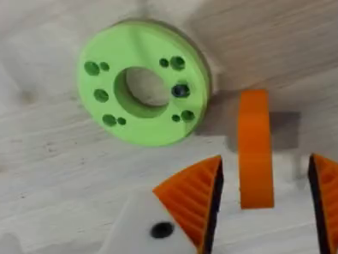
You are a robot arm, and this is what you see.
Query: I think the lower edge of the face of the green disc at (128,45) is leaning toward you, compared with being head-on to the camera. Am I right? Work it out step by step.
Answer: Normal (right, down, forward): x=-0.24, y=0.45, z=-0.86
Result: No
